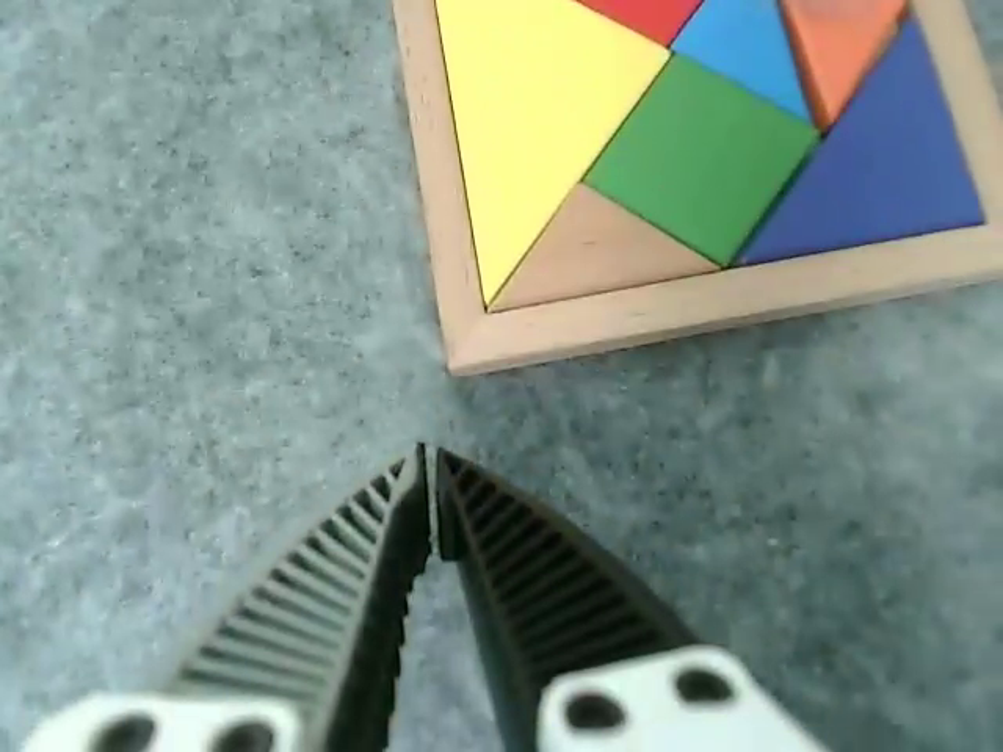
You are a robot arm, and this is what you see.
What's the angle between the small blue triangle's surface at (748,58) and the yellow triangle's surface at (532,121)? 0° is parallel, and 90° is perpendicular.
3°
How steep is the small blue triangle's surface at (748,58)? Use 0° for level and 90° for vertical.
3°
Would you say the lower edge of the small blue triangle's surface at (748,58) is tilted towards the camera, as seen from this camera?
yes
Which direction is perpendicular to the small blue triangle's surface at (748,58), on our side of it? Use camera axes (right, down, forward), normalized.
x=-0.07, y=-0.21, z=-0.97
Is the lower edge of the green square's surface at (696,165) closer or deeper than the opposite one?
closer
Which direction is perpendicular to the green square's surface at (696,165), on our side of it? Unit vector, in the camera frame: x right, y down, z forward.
x=-0.09, y=-0.20, z=-0.98
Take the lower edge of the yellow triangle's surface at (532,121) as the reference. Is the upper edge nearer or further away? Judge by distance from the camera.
further away
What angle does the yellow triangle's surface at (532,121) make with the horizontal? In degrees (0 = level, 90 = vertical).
0°
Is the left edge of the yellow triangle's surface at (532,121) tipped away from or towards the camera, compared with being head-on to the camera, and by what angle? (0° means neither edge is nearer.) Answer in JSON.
{"direction": "away", "degrees": 5}
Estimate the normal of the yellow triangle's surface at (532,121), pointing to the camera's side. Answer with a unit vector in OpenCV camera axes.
x=-0.12, y=-0.20, z=-0.97
